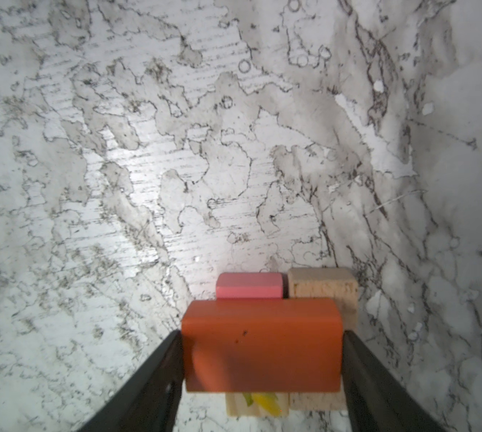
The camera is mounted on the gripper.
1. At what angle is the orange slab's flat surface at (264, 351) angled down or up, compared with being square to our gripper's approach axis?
17 degrees up
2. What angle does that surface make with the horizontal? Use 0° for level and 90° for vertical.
1 degree
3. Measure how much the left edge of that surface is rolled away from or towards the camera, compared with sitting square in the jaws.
1 degree away
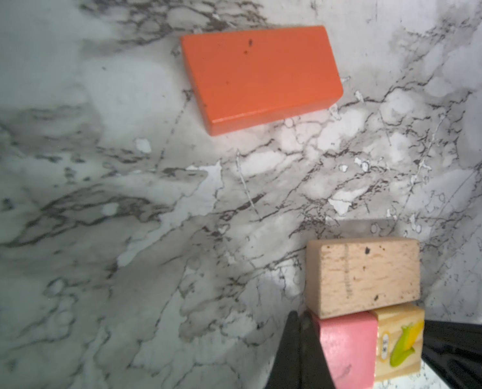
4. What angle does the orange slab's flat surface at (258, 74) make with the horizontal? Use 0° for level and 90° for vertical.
0 degrees
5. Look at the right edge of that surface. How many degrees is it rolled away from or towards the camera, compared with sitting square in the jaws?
22 degrees away
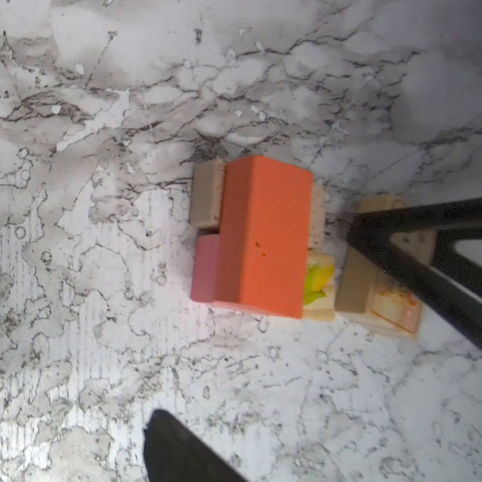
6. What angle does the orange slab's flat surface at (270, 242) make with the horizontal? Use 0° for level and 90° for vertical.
0 degrees
